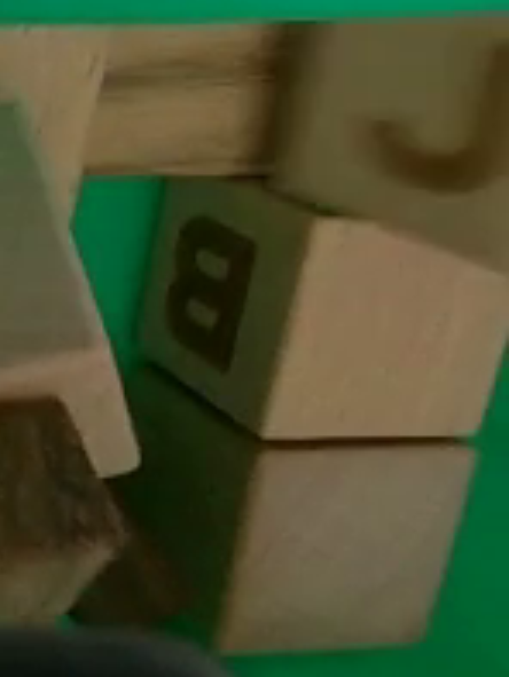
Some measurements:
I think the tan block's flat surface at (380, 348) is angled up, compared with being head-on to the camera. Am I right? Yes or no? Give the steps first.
Normal (right, down, forward): [0.48, 0.39, -0.78]
Result: No
